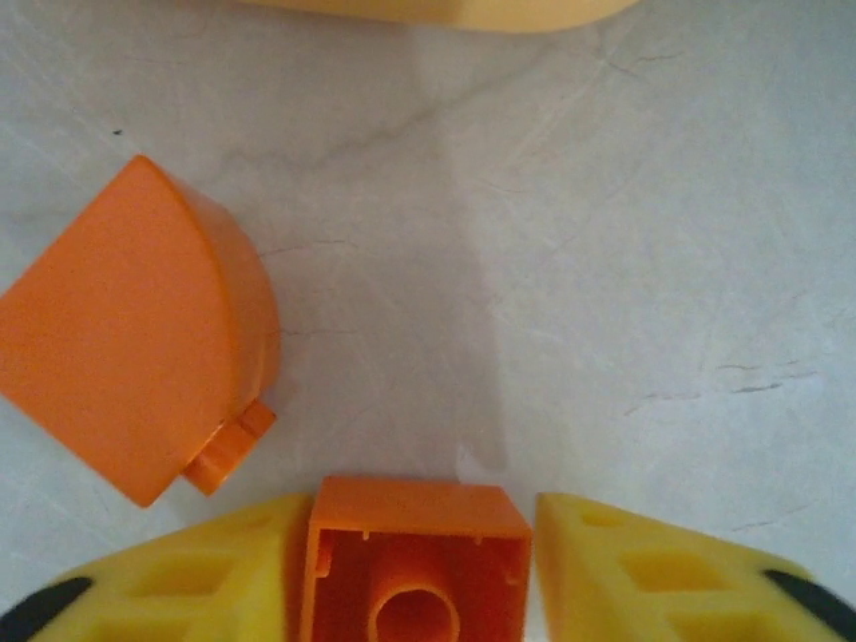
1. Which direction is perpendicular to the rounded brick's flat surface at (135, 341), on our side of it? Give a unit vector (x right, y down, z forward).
x=0.16, y=0.06, z=-0.99
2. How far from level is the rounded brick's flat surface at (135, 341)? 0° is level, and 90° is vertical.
4 degrees
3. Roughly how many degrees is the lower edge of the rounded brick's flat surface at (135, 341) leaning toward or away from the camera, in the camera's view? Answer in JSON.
{"direction": "away", "degrees": 6}
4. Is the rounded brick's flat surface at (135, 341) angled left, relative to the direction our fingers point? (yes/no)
no
